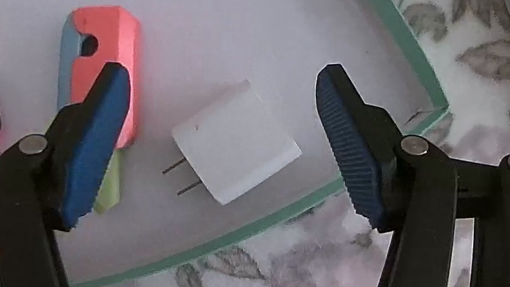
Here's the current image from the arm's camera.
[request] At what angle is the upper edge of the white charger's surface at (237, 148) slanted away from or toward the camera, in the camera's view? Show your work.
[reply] Normal (right, down, forward): x=0.02, y=0.09, z=-1.00
Result: toward the camera by 6°
